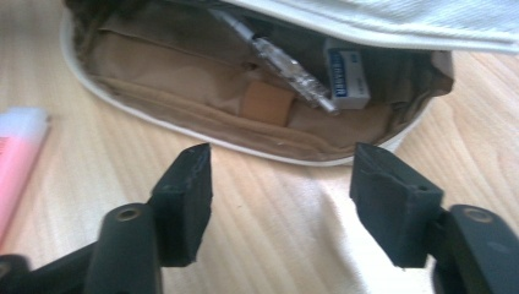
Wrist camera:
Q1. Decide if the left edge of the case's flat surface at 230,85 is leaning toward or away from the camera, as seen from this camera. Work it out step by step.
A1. Normal (right, down, forward): x=-0.10, y=-0.37, z=-0.93
Result: Away.

